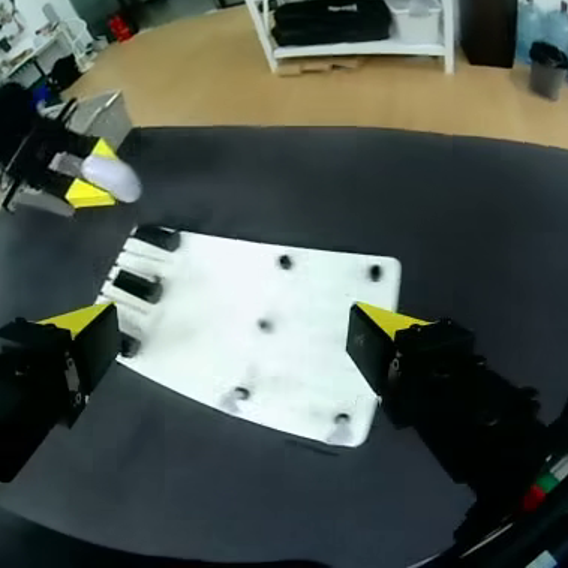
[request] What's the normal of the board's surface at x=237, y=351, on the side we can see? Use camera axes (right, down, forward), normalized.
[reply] (-0.22, -0.39, -0.89)
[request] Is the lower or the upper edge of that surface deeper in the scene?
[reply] upper
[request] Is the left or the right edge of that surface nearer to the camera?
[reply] right
